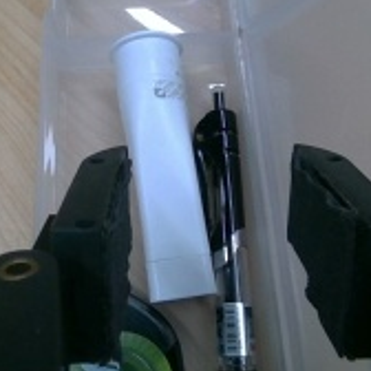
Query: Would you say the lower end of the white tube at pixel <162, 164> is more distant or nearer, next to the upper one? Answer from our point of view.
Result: Nearer.
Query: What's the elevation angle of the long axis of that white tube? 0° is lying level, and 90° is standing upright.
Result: 9°.
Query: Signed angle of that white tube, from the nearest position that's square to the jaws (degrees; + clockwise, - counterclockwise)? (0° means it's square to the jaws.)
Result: -11
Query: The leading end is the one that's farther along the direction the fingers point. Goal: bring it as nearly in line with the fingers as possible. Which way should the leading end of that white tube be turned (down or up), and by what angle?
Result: Turn it down by 60°.
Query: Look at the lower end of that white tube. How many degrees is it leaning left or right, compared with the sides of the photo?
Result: Right by 9°.
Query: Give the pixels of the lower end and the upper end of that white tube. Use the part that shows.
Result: <183, 297> and <141, 32>
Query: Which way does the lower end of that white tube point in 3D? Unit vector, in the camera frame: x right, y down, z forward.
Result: x=0.16, y=0.98, z=-0.13
